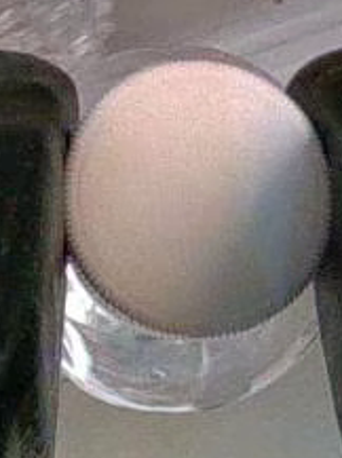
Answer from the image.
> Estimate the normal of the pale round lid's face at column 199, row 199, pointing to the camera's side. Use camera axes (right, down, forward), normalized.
(0.07, -0.11, -0.99)
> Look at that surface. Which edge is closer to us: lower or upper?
Lower.
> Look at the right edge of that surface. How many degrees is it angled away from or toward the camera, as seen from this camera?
Away by 6°.
